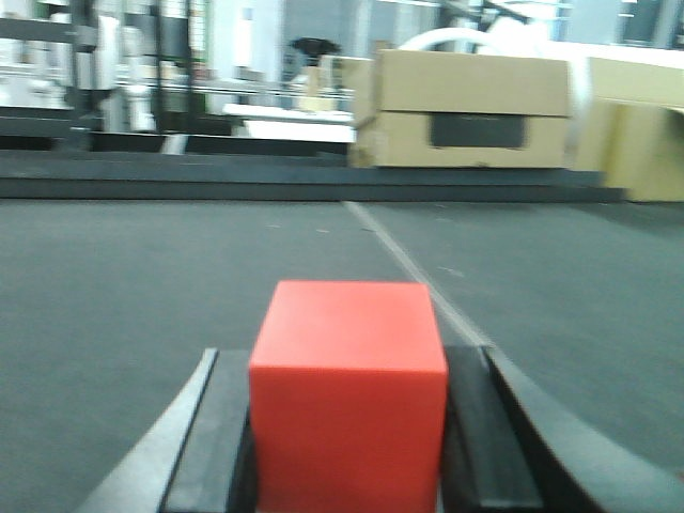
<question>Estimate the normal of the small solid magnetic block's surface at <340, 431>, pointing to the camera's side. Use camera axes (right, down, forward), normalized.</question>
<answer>(0.04, 0.42, -0.91)</answer>
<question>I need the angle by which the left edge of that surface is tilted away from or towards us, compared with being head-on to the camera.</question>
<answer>Towards by 3 deg</answer>
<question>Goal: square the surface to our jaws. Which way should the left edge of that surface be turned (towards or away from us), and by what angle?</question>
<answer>Turn it away from us by 2 deg</answer>
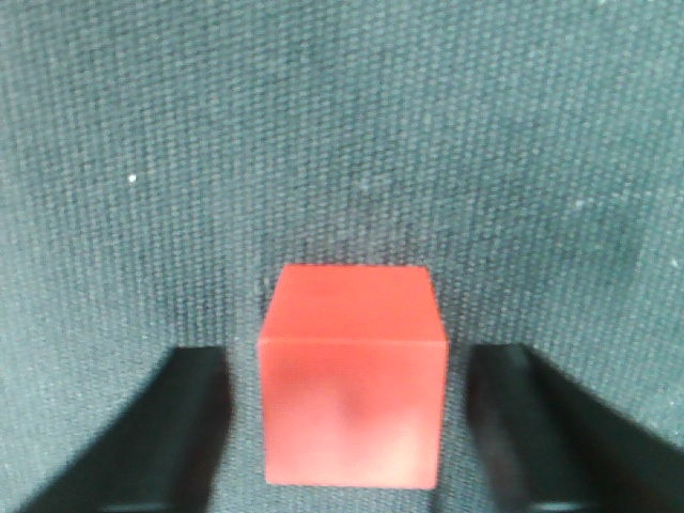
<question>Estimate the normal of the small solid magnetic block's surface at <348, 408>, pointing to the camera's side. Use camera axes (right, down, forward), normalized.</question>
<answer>(-0.07, 0.37, -0.93)</answer>
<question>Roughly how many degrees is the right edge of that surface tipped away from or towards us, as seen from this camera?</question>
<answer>Towards by 4 deg</answer>
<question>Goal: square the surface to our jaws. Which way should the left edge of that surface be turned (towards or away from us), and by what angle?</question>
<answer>Turn it towards us by 5 deg</answer>
